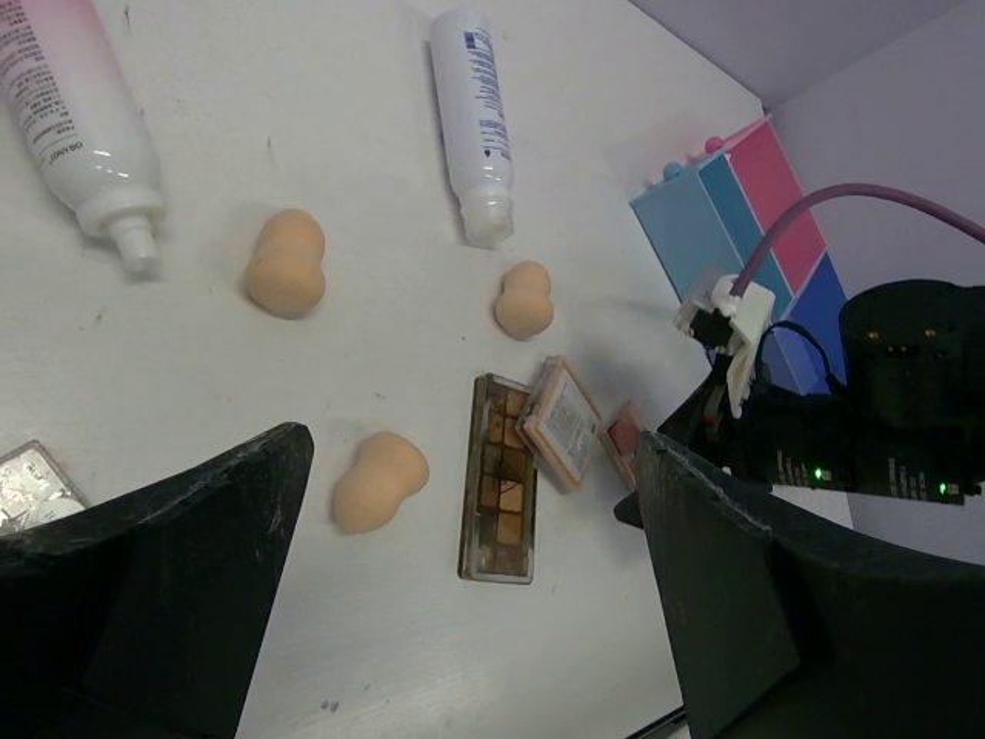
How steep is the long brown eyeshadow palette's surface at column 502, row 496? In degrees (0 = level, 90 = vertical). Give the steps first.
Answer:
Normal (right, down, forward): (0.65, -0.20, -0.73)
Up: (0.65, -0.22, -0.73)
Result: 1 degree
